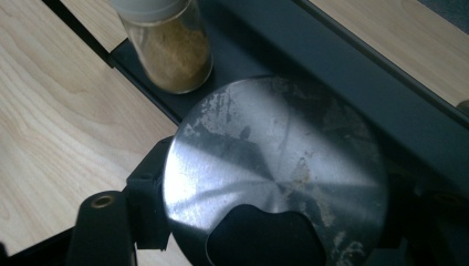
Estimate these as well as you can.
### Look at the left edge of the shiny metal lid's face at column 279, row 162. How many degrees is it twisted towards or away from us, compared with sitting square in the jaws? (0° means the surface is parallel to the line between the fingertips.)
3° away from us

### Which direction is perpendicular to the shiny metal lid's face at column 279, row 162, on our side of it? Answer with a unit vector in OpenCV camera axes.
[-0.04, -0.19, -0.98]

